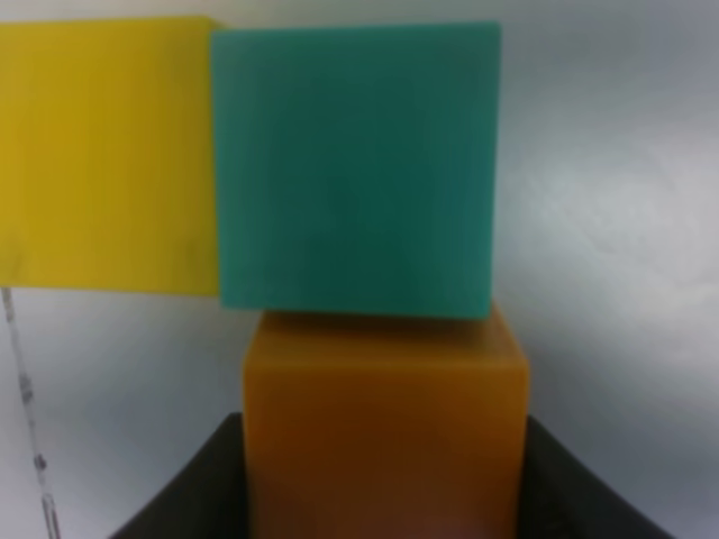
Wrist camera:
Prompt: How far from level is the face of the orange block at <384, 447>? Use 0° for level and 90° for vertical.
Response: 10°

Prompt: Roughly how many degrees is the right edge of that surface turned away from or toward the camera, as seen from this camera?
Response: 3° away

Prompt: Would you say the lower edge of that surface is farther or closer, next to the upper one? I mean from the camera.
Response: farther

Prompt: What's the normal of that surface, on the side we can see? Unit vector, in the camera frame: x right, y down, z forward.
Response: x=0.01, y=0.24, z=-0.97

